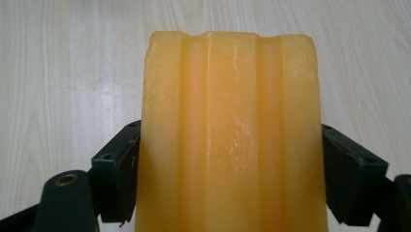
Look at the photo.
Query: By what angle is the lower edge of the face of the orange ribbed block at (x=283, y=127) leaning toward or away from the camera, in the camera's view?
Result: Toward the camera by 4°.
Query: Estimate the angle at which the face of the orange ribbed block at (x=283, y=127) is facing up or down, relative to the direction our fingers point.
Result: Up by 25°.
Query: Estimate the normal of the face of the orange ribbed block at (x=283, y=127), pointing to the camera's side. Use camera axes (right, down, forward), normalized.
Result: (0.00, -0.12, -0.99)
